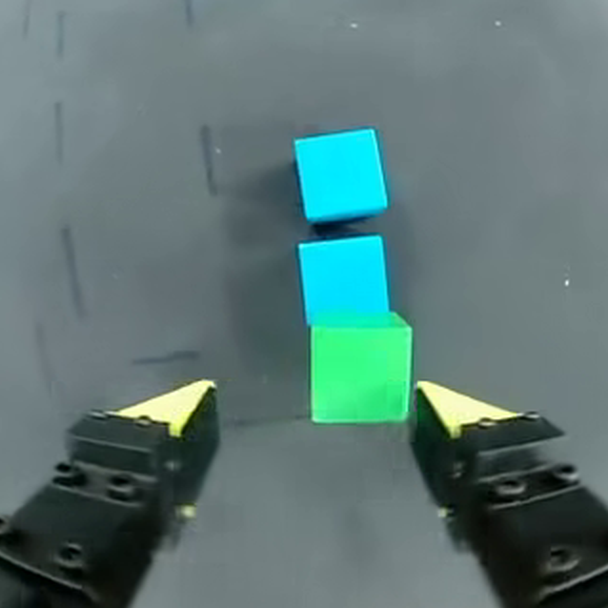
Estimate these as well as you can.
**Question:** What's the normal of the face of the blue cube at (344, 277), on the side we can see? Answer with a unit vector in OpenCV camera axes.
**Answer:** (-0.06, 0.14, -0.99)

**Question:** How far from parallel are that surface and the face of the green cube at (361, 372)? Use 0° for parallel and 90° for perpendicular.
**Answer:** 1 deg

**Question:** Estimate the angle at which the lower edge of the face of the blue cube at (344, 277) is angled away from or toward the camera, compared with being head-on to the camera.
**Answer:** 4 deg away

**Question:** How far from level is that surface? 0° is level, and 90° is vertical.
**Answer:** 0 deg

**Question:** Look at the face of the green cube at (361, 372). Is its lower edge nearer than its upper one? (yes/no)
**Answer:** no

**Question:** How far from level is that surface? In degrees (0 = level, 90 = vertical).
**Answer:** 1 deg

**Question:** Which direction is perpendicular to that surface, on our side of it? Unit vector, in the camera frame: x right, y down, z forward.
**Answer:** (-0.05, 0.13, -0.99)

